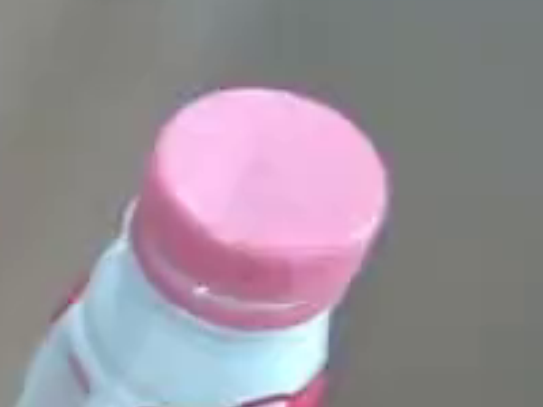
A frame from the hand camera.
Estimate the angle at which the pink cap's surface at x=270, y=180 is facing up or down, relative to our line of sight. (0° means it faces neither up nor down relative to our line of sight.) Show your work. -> Normal (right, down, forward): [0.27, -0.60, -0.75]
Result: Up by 40°.
